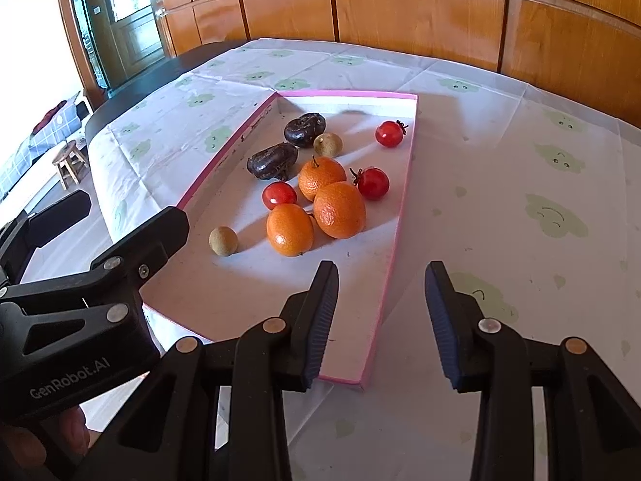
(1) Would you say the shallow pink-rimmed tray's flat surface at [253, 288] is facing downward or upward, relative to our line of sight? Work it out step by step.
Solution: Normal (right, down, forward): [-0.18, -0.58, -0.79]
Result: upward
